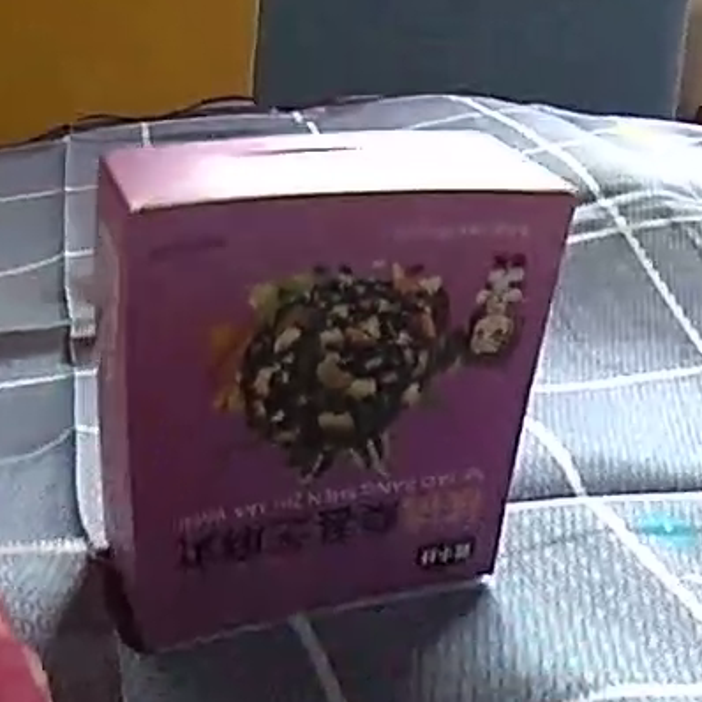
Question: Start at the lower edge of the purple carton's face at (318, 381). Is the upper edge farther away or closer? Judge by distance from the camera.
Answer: Closer

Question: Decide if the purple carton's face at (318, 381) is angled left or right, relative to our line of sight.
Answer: Right

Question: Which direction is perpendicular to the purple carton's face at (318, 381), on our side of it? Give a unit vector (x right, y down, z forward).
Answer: [0.31, 0.39, -0.87]

